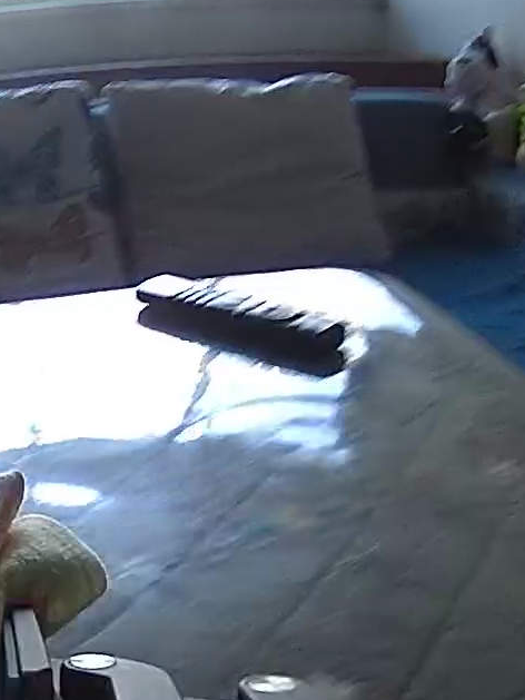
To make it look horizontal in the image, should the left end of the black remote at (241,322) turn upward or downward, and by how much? Turn it 18° down.
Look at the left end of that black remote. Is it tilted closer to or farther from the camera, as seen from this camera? Farther.
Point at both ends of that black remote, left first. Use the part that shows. (136,290) and (345,357)
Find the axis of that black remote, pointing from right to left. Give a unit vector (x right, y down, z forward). [-0.78, -0.26, 0.57]
